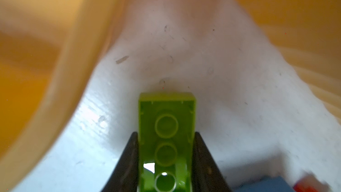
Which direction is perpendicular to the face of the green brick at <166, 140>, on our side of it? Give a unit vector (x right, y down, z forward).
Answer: x=0.07, y=0.29, z=-0.96
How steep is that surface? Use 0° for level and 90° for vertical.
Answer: 6°.
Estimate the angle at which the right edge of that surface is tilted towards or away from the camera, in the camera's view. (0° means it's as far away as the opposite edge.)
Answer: 3° away.
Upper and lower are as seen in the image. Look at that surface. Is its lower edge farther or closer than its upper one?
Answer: Farther.
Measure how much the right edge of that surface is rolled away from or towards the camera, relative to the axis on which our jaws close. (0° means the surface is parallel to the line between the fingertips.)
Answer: 1° away.
